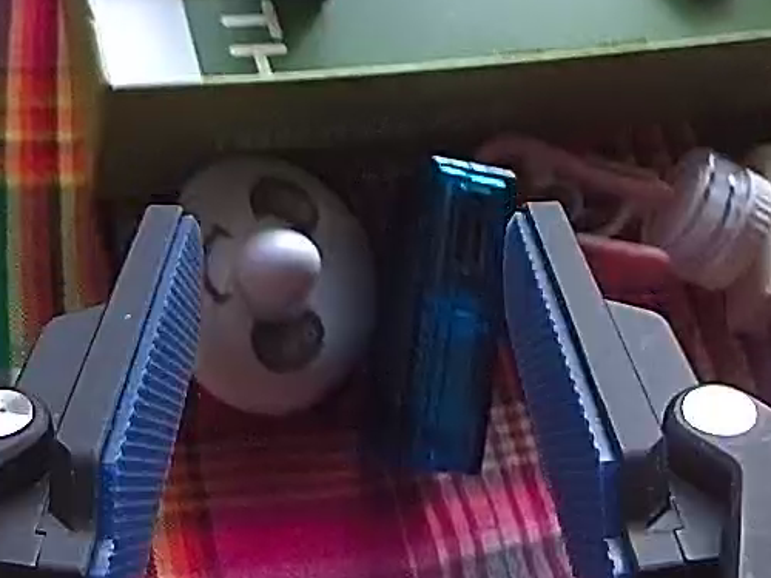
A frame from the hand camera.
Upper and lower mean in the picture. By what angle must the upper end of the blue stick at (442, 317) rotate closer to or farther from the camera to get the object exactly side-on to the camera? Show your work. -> Ends: upper (461, 158); lower (420, 475)
Axis, lower to upper (right, down, forward): [0.13, -0.99, 0.10]
Result: turn it closer to the camera by 5 deg
